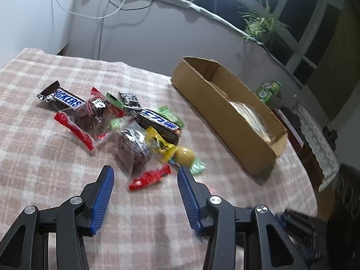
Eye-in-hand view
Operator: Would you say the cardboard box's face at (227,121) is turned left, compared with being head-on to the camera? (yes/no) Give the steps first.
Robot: Normal (right, down, forward): [-0.72, 0.36, -0.59]
Result: yes
